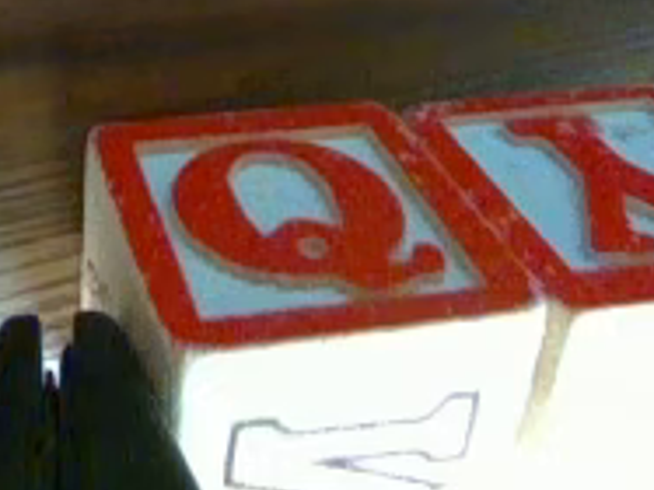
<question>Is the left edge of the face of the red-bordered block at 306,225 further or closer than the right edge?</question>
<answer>closer</answer>
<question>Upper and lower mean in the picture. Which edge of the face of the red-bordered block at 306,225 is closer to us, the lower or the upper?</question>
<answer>lower</answer>
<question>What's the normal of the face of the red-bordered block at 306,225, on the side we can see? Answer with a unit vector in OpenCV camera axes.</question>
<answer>x=0.14, y=-0.76, z=-0.64</answer>
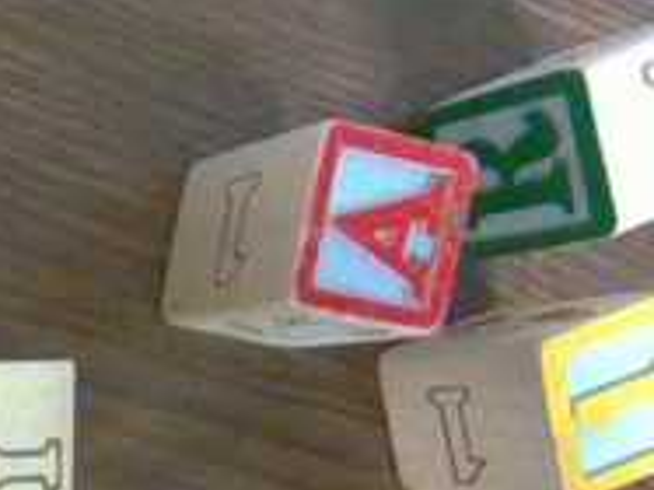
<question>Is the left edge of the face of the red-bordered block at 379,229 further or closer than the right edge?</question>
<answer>closer</answer>
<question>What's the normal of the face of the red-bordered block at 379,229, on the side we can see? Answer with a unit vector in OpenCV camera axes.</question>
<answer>x=0.69, y=-0.09, z=-0.72</answer>
